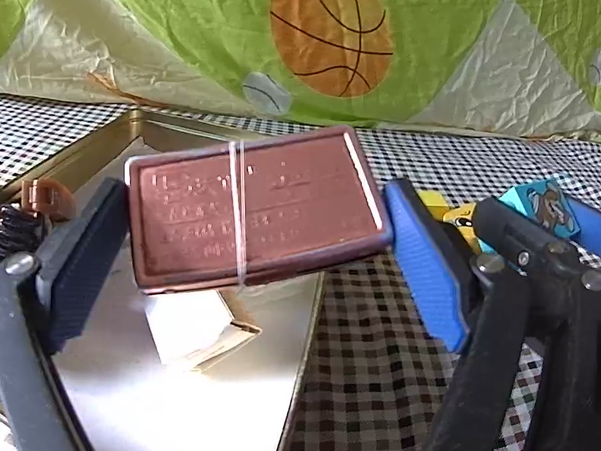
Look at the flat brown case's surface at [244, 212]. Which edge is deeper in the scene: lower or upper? Upper.
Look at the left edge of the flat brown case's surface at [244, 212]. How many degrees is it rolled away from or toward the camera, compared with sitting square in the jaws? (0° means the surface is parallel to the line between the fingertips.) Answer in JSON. {"direction": "away", "degrees": 1}
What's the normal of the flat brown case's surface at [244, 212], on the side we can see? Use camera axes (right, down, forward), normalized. x=0.10, y=-0.26, z=-0.96
